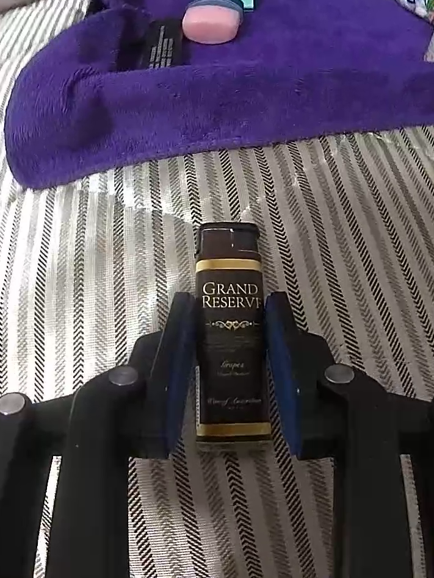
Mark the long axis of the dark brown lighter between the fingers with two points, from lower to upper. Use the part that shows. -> (x=232, y=442) and (x=227, y=222)
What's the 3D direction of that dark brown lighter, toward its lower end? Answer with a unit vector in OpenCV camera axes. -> [0.01, 0.94, -0.34]
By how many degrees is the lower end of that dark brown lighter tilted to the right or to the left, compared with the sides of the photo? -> Right by 1 degree.
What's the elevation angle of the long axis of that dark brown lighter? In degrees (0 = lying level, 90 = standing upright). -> 2 degrees.
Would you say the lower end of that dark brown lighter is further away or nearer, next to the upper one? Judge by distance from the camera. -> Nearer.
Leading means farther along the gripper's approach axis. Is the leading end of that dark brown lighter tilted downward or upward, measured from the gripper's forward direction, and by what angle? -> Up by 42 degrees.
